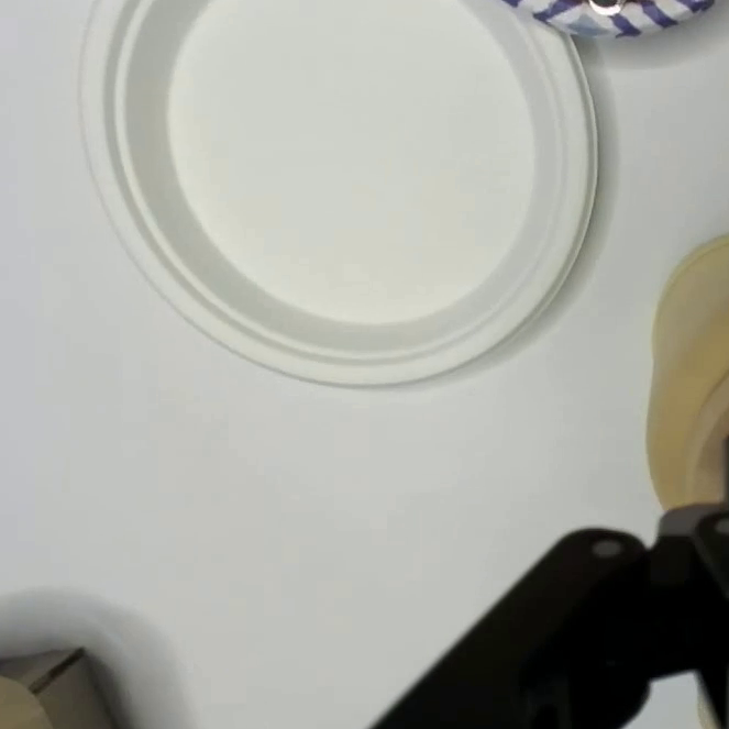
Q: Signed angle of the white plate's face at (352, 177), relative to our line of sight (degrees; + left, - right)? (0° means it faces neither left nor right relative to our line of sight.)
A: 22
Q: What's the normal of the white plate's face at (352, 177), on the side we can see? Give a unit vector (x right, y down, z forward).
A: (-0.36, 0.22, -0.91)
